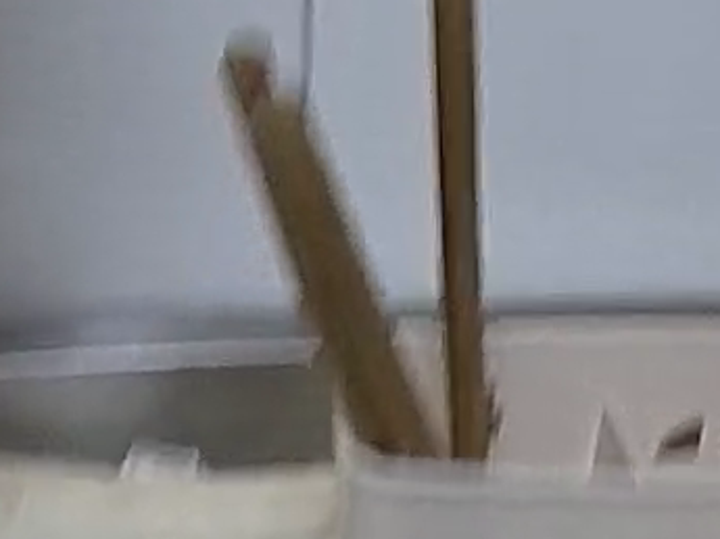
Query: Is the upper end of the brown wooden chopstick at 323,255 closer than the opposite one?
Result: yes
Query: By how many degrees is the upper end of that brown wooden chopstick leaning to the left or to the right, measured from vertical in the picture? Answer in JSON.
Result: {"direction": "left", "degrees": 21}
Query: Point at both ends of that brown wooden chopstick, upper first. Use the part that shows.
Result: 243,42 and 406,468
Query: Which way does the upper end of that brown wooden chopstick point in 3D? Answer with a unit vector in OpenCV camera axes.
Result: [-0.25, -0.69, -0.68]
